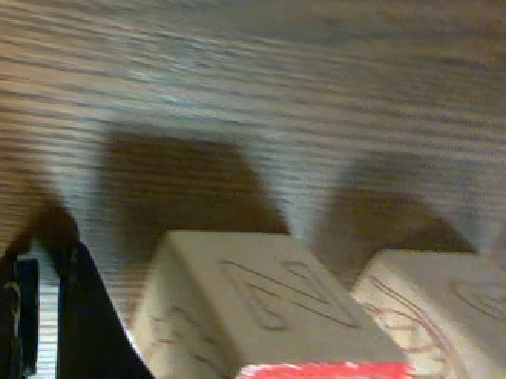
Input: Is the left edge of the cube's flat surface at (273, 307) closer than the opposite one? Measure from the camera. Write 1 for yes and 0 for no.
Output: 1
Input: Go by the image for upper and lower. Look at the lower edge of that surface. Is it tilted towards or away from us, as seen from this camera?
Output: Towards
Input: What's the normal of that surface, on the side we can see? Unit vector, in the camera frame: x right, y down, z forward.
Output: (0.28, -0.85, -0.45)
